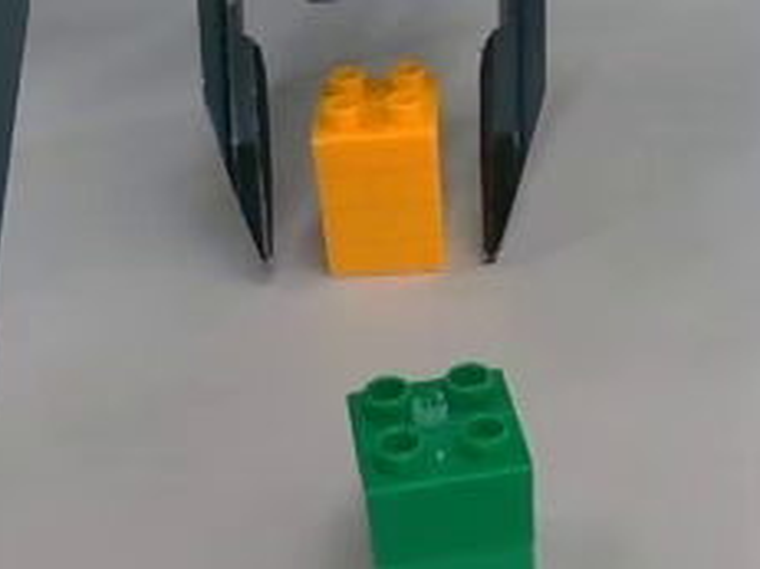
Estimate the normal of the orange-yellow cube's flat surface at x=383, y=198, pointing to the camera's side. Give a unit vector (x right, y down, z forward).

x=-0.07, y=0.54, z=-0.84

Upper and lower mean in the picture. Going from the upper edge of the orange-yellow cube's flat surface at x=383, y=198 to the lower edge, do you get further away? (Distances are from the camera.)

Yes.

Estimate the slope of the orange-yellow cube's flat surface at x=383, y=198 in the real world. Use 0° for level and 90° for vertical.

88°.

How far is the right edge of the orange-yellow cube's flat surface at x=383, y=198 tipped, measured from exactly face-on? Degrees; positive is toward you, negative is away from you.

4

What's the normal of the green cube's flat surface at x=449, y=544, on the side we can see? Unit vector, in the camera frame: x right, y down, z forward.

x=0.12, y=0.48, z=-0.87

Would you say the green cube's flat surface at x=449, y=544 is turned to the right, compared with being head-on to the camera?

Yes.

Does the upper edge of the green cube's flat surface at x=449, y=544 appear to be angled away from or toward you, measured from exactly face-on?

Toward.

